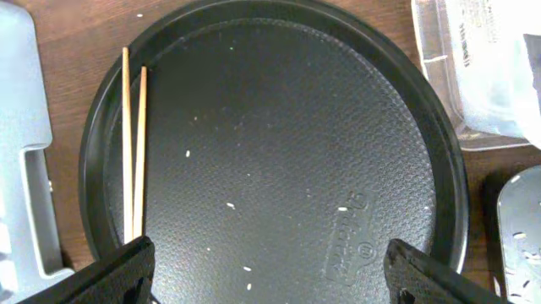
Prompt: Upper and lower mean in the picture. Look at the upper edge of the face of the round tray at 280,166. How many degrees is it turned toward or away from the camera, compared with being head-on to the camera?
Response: toward the camera by 8°

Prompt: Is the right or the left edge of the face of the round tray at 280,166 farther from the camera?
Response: the left edge

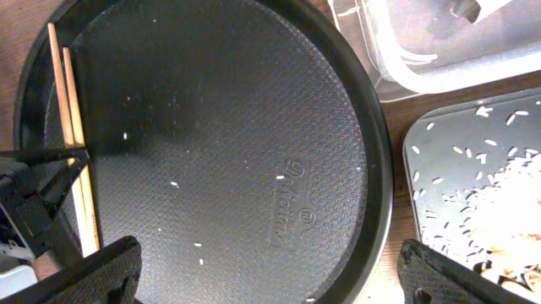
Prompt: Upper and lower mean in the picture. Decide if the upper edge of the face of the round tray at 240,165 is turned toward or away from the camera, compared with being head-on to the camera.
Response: toward the camera

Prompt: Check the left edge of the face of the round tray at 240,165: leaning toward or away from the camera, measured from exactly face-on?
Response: away from the camera

